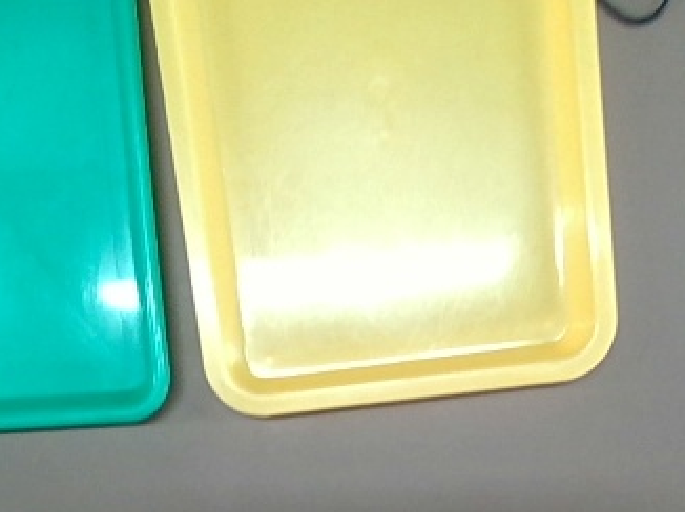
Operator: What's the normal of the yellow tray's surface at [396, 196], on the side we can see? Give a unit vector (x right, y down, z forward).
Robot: x=-0.04, y=-0.13, z=-0.99
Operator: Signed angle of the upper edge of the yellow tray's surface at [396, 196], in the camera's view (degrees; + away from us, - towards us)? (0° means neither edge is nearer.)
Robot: 11
